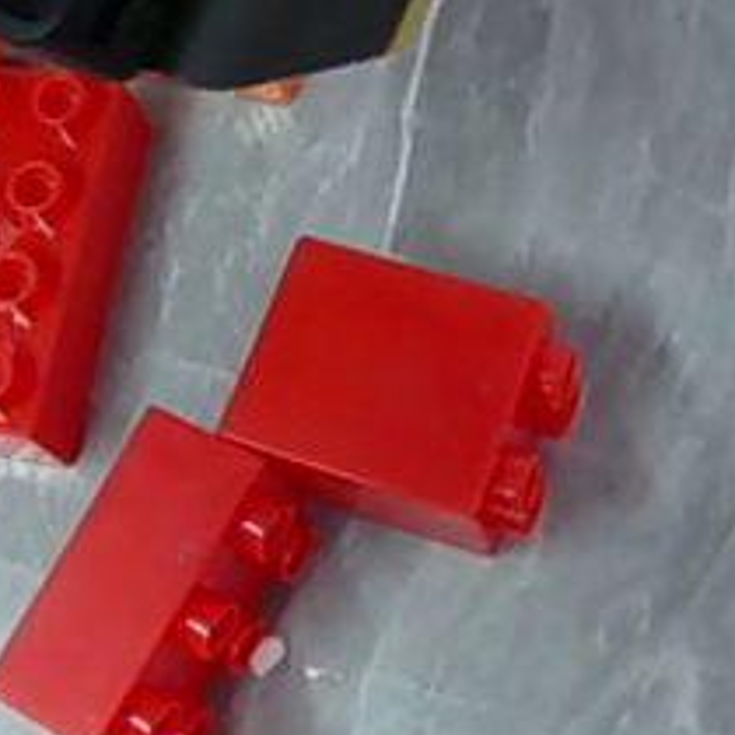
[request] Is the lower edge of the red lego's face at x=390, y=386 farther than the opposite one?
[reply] nope
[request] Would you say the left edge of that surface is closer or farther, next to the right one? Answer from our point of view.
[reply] farther
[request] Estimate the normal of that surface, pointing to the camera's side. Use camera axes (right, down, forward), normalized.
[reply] x=-0.17, y=-0.30, z=-0.94
